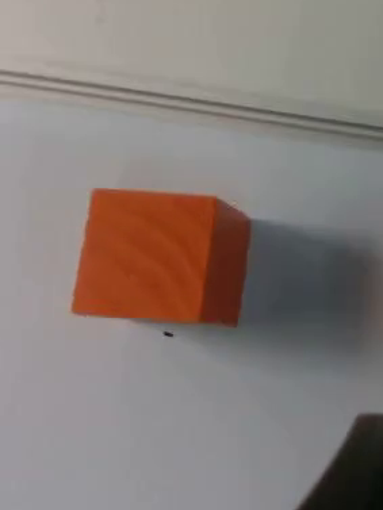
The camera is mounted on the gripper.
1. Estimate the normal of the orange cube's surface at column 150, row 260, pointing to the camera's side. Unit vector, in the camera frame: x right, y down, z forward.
x=-0.31, y=-0.17, z=-0.93
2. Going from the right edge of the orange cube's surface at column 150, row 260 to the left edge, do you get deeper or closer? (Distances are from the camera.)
Deeper
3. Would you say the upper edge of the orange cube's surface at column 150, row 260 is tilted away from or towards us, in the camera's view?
Away from us
